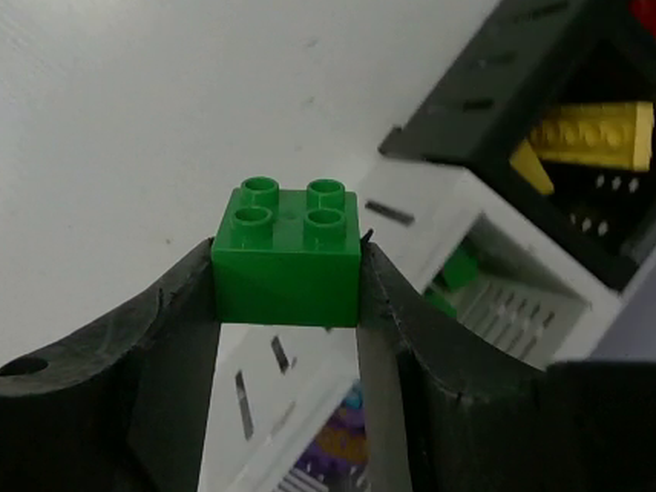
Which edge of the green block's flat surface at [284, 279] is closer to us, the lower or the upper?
the upper edge
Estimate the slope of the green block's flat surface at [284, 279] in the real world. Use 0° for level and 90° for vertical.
26 degrees
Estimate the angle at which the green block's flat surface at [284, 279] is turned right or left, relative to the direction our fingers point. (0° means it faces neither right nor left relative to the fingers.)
right by 1 degree
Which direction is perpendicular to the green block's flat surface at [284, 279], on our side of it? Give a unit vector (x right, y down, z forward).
x=0.02, y=0.56, z=-0.83
